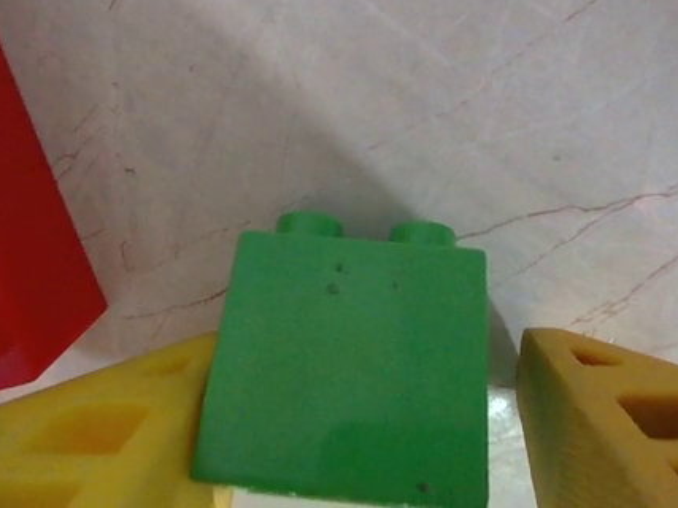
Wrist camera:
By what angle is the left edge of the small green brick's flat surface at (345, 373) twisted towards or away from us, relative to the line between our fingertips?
0 degrees
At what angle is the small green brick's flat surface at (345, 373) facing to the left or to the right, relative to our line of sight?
3 degrees left
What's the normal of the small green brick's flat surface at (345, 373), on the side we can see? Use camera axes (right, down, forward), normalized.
[-0.06, -0.22, -0.97]
